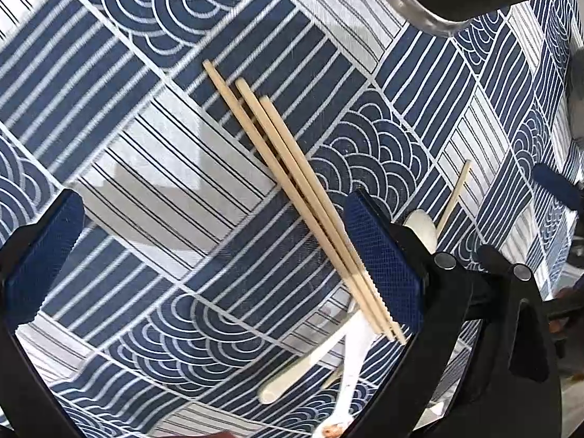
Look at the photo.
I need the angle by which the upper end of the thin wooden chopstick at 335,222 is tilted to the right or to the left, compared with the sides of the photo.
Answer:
left by 28°
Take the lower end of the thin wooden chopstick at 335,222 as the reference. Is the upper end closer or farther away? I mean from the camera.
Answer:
closer
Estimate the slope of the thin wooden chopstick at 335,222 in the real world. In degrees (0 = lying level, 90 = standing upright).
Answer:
5°
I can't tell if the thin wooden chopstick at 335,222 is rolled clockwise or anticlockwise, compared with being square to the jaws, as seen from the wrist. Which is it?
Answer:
anticlockwise
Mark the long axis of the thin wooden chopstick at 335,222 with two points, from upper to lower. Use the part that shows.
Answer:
264,96 and 397,348
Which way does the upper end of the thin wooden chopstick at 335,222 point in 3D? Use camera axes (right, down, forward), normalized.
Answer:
x=-0.47, y=-0.80, z=-0.38
